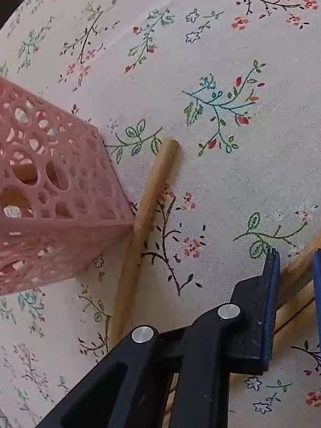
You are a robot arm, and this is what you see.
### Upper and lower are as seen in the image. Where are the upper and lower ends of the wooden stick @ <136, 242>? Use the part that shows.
<172, 139> and <115, 348>

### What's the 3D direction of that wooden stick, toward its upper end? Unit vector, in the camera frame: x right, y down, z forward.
x=0.33, y=-0.94, z=-0.13

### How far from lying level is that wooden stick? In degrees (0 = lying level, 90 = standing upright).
0°

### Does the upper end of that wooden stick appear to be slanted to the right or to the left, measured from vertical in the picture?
Right

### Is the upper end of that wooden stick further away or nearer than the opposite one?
Nearer

